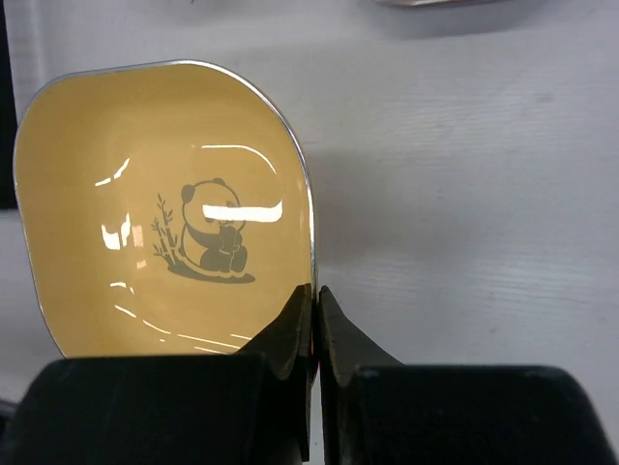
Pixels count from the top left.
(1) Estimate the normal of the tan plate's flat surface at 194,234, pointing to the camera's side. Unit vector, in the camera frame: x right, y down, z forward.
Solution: (-0.27, 0.17, -0.95)
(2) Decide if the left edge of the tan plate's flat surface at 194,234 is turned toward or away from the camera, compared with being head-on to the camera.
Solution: Away
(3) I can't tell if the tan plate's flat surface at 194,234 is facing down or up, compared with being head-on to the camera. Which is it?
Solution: Down
